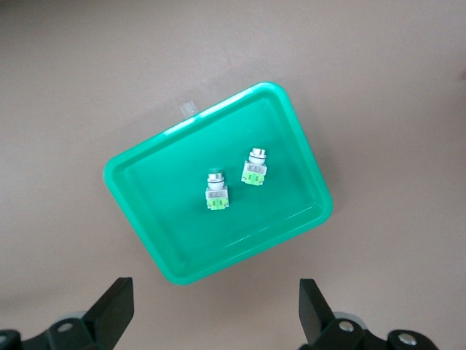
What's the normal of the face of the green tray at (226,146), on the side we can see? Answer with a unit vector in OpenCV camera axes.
x=0.01, y=0.23, z=-0.97
